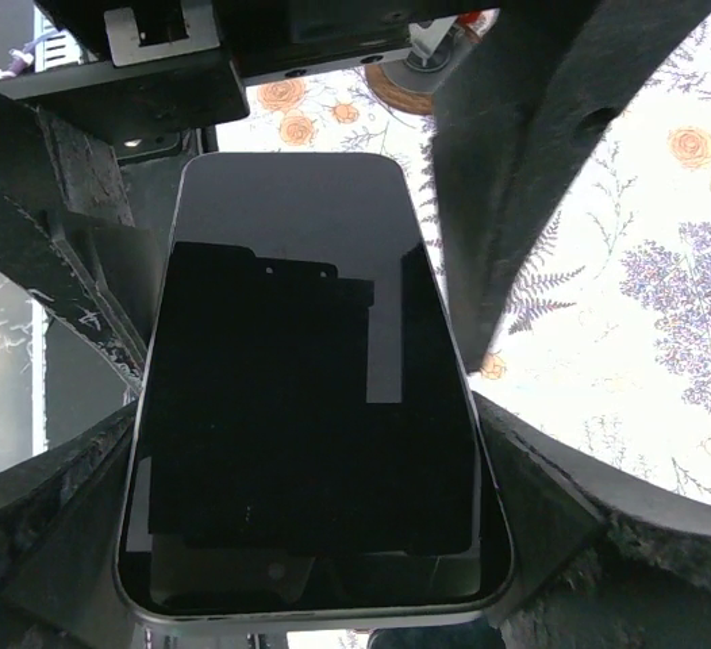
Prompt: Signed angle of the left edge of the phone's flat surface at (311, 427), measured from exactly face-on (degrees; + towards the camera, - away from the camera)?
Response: 1

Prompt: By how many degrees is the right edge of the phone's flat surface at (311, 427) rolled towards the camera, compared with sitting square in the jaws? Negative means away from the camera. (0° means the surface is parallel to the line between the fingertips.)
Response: -2

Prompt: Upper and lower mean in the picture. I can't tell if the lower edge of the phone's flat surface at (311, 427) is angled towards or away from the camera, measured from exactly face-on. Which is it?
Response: Towards.

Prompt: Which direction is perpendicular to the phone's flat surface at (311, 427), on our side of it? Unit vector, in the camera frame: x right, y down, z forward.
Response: (0.08, -0.66, -0.74)

